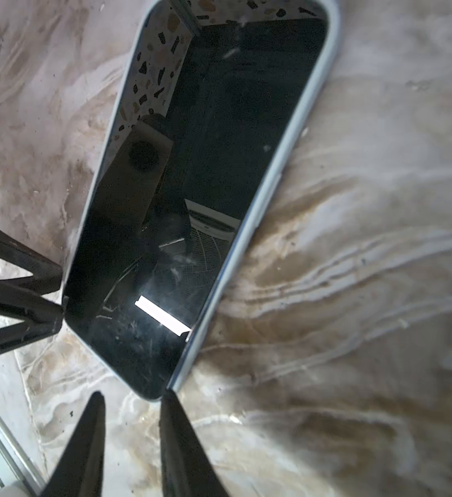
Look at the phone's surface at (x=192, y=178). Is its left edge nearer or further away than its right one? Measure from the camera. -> further away
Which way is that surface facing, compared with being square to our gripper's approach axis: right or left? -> left
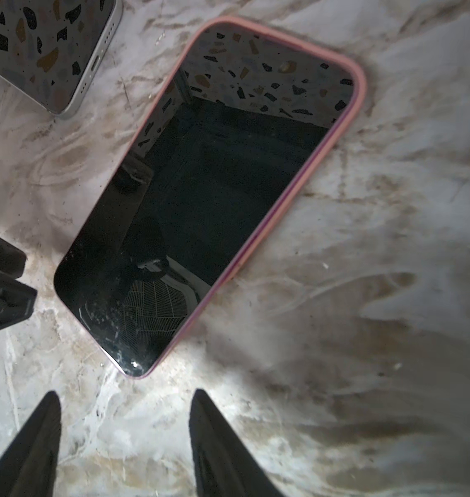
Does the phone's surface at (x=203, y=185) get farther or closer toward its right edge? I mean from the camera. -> closer
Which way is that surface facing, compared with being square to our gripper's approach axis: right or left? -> left
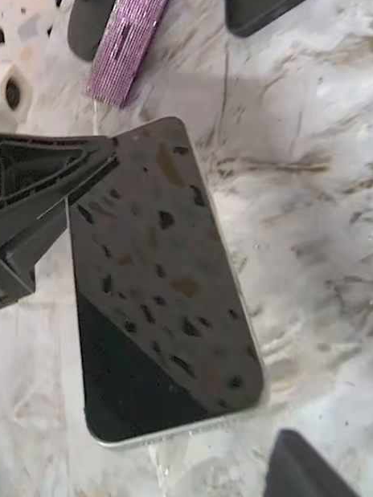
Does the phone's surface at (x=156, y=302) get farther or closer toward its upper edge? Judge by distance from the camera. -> farther
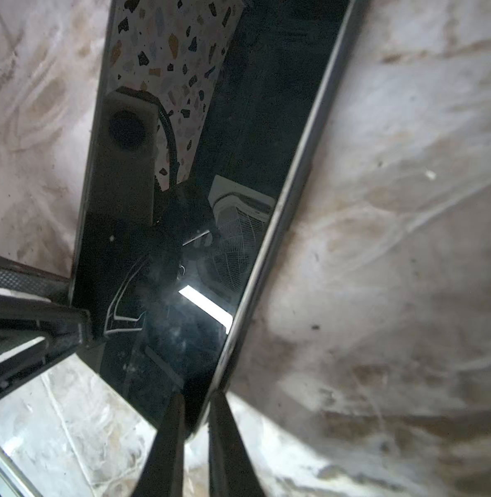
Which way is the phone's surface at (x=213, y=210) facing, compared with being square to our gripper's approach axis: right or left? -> left
